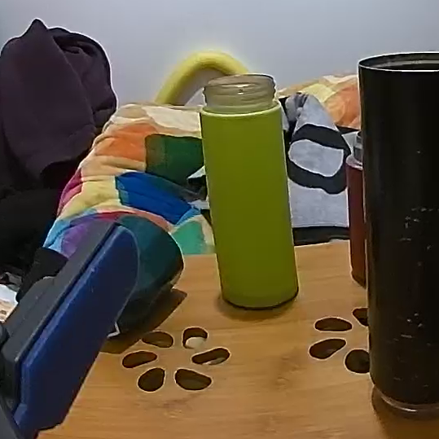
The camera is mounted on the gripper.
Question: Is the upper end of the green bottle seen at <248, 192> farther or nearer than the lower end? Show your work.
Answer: Ends: upper <239, 75>; lower <261, 307>
Axis, lower to upper (right, down, forward): (-0.10, -0.91, -0.40)
Result: nearer

